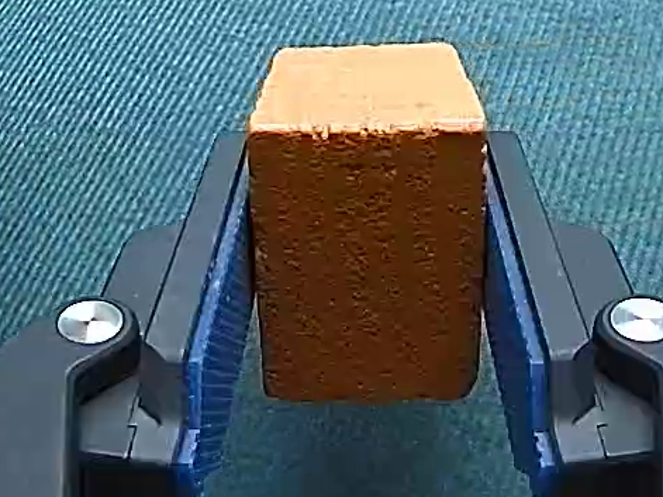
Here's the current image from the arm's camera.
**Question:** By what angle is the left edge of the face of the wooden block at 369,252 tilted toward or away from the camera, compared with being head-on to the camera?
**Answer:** Away by 2°

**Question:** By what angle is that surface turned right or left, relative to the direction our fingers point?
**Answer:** Left by 1°

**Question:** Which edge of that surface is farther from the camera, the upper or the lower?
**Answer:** Lower

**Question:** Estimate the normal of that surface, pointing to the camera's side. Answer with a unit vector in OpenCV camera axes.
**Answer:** x=-0.07, y=0.45, z=-0.89

